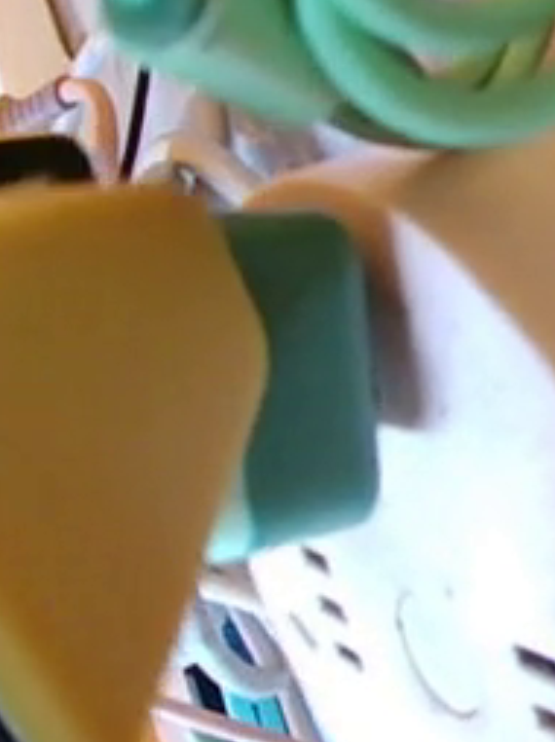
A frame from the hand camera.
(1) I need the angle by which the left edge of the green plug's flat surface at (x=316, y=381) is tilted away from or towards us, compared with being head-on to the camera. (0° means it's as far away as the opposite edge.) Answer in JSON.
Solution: {"direction": "towards", "degrees": 37}
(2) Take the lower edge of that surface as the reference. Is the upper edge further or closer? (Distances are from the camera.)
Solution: Closer
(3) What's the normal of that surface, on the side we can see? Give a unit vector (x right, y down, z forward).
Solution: x=0.55, y=0.29, z=-0.78
